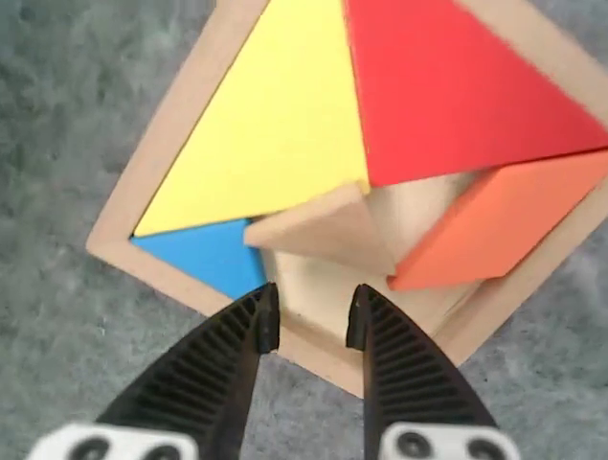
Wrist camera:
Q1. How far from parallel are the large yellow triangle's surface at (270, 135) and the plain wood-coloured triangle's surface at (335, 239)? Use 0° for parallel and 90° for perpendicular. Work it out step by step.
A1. Normal (right, down, forward): [-0.03, 0.33, -0.94]
Other normal: [-0.02, 0.61, -0.79]
Result: 18°

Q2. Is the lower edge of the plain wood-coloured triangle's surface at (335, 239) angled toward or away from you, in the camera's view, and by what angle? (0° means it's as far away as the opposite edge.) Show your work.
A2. Normal (right, down, forward): [-0.02, 0.61, -0.79]
Result: away by 39°

